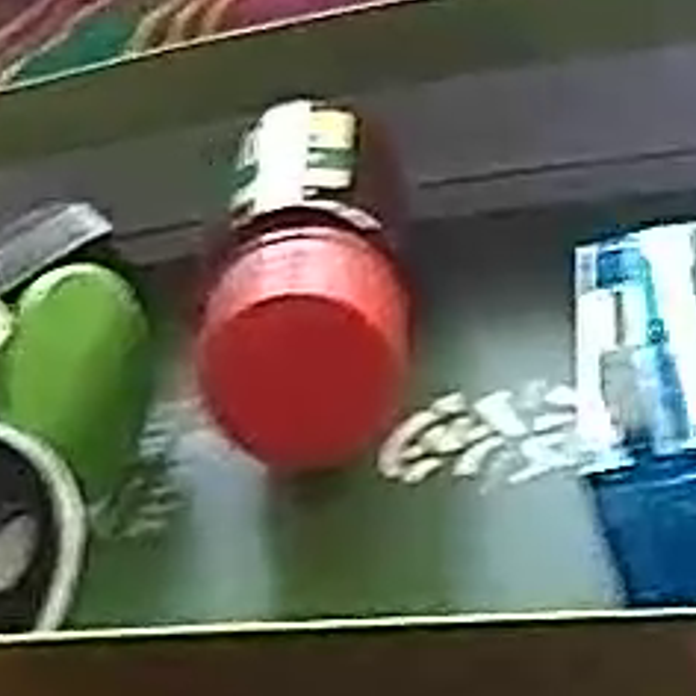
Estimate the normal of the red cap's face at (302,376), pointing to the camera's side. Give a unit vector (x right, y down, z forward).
[-0.04, 0.44, -0.90]

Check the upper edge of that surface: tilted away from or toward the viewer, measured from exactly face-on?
Toward

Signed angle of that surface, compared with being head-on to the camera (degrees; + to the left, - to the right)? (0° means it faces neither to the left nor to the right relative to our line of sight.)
4

